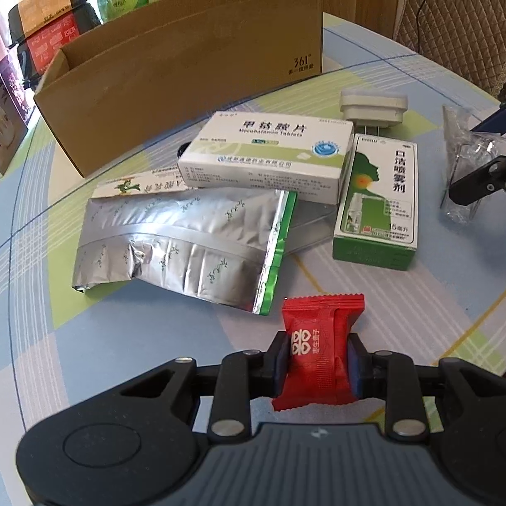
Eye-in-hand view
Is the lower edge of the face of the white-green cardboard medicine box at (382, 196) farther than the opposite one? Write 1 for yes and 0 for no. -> 0
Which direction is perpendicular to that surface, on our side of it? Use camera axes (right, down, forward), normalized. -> (-0.19, -0.53, -0.83)
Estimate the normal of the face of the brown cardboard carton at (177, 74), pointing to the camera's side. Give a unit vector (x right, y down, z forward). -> (0.45, 0.75, -0.48)
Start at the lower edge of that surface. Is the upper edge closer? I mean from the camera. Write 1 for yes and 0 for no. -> 1
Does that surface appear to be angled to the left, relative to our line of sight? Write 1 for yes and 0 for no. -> 0
